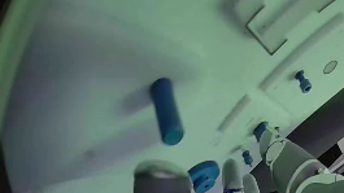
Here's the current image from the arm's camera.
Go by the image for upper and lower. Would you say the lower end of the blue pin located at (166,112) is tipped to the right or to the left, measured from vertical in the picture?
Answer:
right
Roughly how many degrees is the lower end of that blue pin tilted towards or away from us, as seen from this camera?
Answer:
48° towards
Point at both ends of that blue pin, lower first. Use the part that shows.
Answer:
(175,144) and (159,78)
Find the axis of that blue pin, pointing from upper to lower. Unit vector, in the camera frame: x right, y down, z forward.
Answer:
(0.21, 0.61, -0.76)
